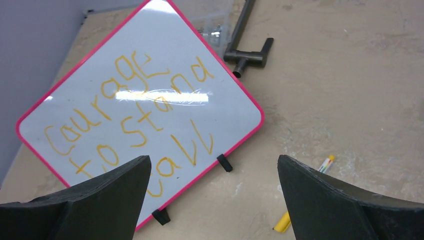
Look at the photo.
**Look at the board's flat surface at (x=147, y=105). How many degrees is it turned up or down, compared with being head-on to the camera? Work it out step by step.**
Normal (right, down, forward): (-0.02, 0.10, -1.00)
Result: down by 2 degrees

